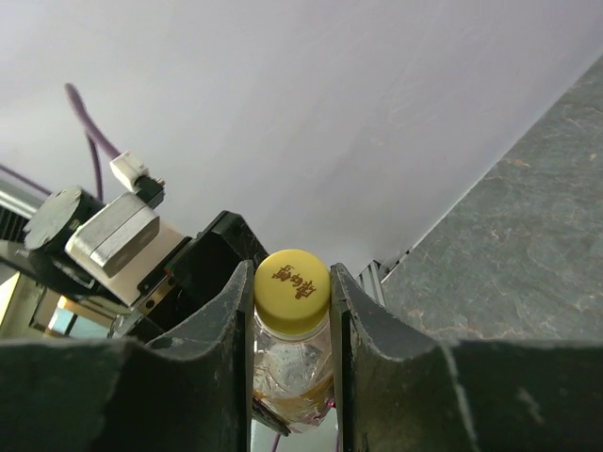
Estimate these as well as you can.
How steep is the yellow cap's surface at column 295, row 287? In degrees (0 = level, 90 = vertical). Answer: 62 degrees.
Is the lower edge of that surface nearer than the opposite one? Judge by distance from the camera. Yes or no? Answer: Yes.
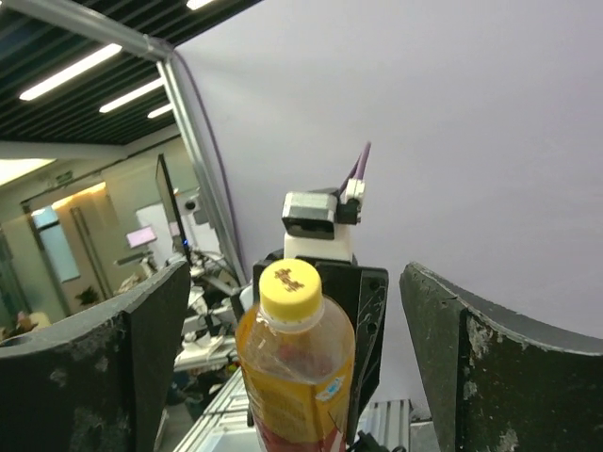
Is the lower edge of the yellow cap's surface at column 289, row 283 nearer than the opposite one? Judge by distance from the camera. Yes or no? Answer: Yes.
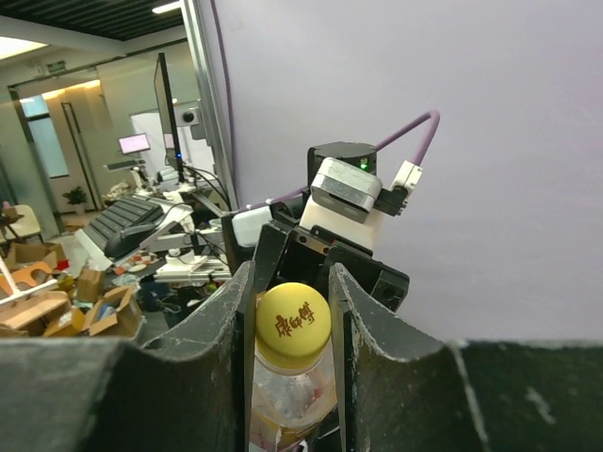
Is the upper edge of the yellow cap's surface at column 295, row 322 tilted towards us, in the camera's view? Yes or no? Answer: No.
